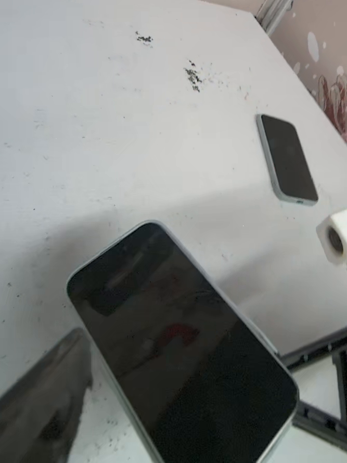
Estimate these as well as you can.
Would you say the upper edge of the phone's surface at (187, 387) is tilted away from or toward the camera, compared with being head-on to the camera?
away from the camera
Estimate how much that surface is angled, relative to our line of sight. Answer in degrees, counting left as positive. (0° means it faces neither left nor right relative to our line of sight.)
7
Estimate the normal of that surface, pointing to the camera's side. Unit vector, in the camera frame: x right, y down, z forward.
[-0.15, -0.50, -0.85]
